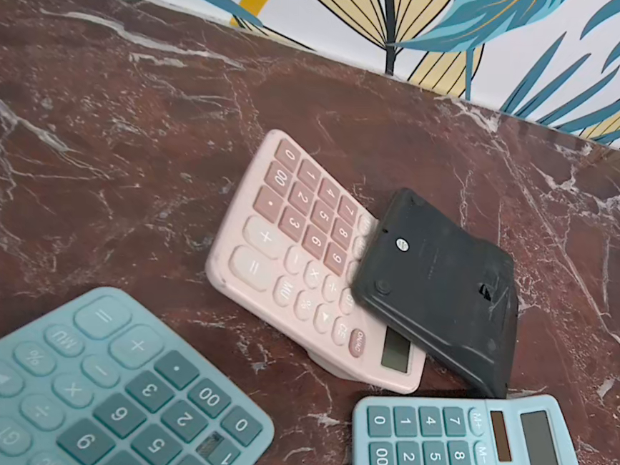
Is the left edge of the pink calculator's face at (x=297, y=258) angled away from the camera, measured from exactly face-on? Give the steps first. Normal (right, down, forward): (0.62, -0.41, -0.67)
Result: no
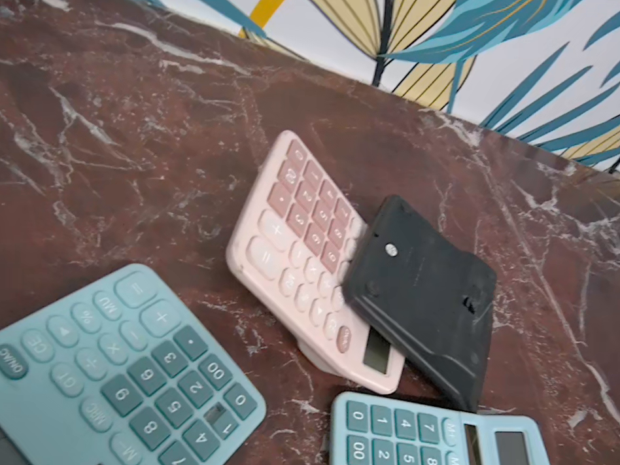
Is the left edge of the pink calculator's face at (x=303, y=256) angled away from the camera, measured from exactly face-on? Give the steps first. Normal (right, down, forward): (0.73, -0.36, -0.58)
Result: no
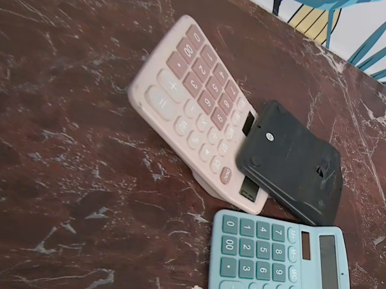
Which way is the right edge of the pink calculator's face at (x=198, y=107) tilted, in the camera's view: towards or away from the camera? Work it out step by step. Normal (right, down, forward): (0.65, -0.31, -0.69)
Result: away from the camera
